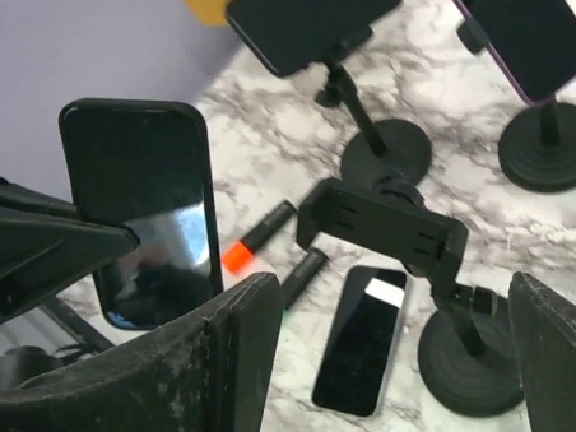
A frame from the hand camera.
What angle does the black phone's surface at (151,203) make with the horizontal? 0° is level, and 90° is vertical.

64°

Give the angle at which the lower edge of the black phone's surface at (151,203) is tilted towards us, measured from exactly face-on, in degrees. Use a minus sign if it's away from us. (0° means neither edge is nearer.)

-25

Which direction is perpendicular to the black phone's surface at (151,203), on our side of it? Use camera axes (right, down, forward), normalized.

[0.03, 0.44, -0.90]

